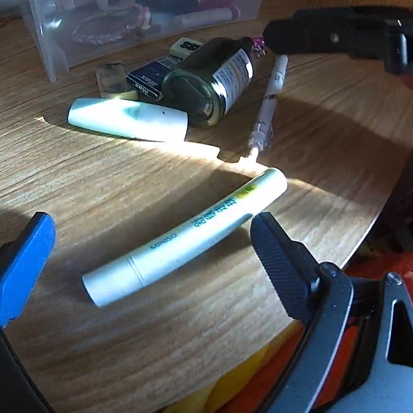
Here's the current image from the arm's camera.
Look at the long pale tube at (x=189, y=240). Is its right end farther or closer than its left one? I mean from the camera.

Farther

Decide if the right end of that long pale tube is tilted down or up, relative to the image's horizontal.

Up

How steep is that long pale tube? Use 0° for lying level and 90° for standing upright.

1°

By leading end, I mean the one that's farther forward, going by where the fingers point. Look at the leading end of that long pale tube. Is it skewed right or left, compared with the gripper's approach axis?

Right

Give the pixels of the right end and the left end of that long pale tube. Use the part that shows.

(x=283, y=174) and (x=88, y=294)

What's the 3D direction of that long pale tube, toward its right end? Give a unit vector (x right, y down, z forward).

(0.78, -0.48, 0.41)

